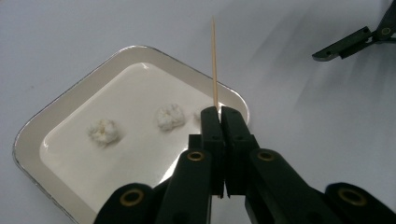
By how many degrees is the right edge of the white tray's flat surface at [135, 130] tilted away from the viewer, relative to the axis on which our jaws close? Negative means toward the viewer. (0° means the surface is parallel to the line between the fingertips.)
1
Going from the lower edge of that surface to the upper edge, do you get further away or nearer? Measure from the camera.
Further away
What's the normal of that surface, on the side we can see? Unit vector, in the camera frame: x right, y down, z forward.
(0.02, -0.51, -0.86)
